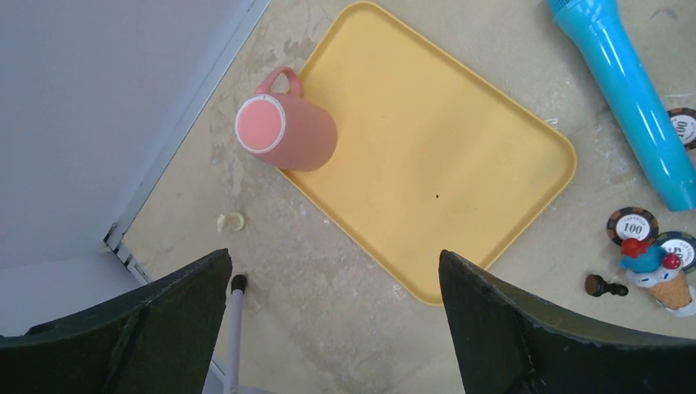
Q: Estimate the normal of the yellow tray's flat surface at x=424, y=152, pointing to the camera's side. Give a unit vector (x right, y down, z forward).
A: (-0.34, 0.02, -0.94)
